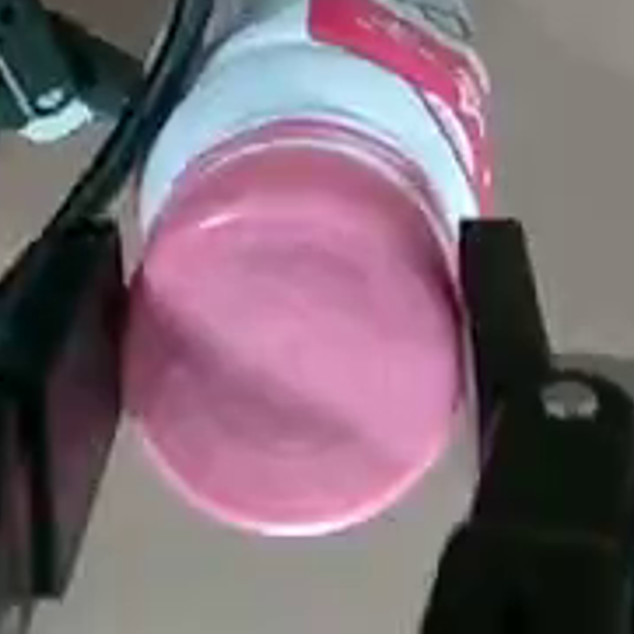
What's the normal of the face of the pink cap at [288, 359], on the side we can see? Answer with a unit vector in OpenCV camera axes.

x=-0.05, y=0.27, z=-0.96

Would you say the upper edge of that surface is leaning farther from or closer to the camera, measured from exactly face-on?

Closer

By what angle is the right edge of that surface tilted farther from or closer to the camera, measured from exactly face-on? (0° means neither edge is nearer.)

Closer by 4°

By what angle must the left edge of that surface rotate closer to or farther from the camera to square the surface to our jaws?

0°

